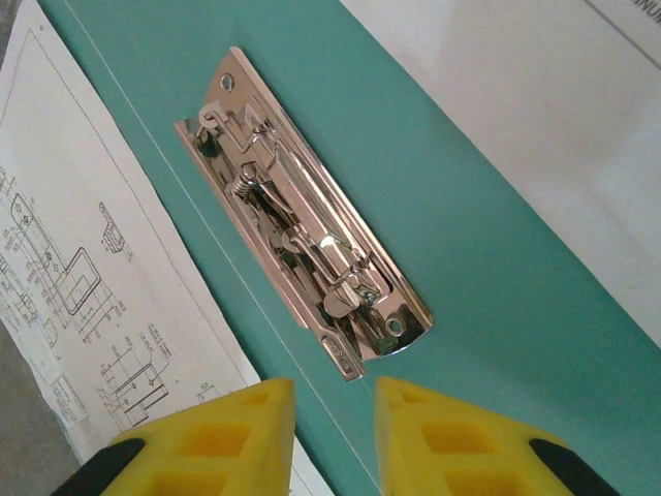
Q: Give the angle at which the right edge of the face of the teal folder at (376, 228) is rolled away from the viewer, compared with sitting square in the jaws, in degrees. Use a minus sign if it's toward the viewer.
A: -33
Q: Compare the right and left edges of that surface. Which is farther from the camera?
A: The left edge.
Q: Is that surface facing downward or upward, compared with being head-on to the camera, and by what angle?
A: 13 deg downward.
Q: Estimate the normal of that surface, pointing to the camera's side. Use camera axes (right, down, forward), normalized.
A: x=-0.55, y=0.24, z=-0.80
